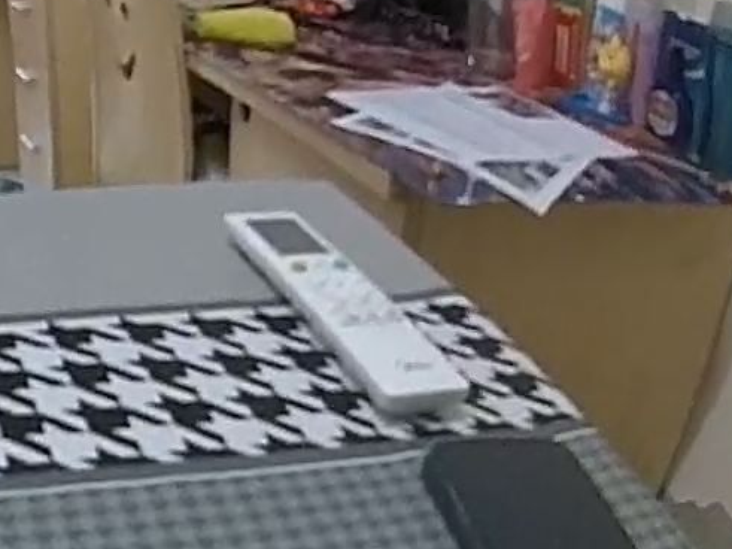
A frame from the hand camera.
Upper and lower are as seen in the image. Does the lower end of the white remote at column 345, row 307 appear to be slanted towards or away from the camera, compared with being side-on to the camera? Towards
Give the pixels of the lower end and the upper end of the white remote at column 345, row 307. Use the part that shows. column 446, row 418 and column 238, row 202
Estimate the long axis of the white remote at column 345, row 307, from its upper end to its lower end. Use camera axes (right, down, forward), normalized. (0.51, 0.43, -0.74)
